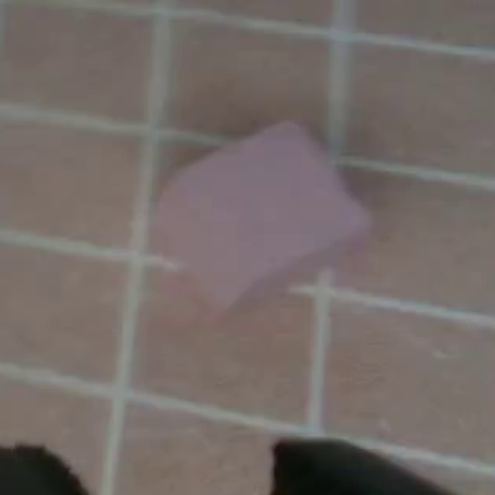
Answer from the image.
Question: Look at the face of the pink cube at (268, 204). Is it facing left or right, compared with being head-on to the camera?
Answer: Right

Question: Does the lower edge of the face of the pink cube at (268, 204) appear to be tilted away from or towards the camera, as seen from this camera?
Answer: Towards

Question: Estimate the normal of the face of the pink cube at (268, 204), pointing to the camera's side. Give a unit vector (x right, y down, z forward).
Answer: x=0.22, y=-0.33, z=-0.92

